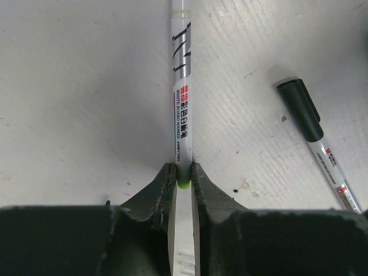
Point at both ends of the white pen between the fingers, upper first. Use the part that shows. (182, 0) and (183, 188)
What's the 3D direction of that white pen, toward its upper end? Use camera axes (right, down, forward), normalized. [0.00, -0.91, -0.40]
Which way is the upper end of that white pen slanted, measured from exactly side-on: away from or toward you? toward
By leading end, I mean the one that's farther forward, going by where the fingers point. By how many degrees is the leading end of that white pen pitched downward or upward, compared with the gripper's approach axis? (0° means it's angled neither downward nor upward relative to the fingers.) up by 64 deg
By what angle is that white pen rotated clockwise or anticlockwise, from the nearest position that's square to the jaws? 0 deg
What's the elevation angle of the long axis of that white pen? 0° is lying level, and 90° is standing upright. 3 deg
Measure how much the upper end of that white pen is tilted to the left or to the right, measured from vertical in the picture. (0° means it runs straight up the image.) 0 deg
